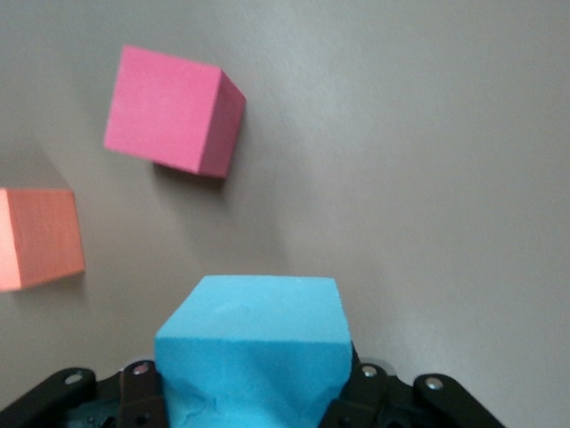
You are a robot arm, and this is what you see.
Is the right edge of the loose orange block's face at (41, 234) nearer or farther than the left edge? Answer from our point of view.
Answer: Farther.
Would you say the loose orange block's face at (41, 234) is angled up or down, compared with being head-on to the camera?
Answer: Up.
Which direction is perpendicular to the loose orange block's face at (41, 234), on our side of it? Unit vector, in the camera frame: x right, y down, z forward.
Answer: x=0.99, y=-0.11, z=-0.10
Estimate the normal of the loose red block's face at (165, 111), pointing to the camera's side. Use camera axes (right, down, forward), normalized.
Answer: x=-0.09, y=0.05, z=-0.99
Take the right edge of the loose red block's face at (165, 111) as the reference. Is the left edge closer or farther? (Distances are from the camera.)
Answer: Farther.
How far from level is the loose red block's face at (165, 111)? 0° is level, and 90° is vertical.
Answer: 0 degrees.
